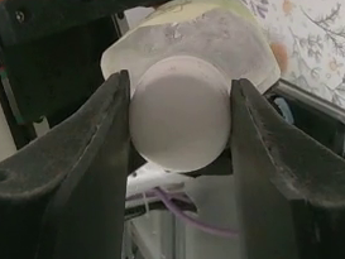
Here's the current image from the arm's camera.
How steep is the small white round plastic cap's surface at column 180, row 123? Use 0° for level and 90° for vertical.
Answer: 65 degrees.
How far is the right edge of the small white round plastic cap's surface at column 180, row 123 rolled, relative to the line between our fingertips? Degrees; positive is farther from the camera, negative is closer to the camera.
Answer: 0
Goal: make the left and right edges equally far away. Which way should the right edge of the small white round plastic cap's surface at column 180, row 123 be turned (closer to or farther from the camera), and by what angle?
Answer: Turn it farther from the camera by 1 degree.
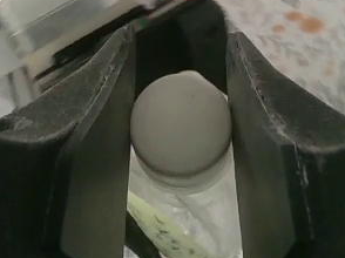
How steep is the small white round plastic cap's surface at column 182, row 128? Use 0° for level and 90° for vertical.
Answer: 22 degrees.
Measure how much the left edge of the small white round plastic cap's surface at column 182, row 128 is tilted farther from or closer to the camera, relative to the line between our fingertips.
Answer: Farther from the camera by 1 degree.
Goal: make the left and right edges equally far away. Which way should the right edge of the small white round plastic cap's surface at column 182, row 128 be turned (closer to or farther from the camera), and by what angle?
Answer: Turn it farther from the camera by 2 degrees.
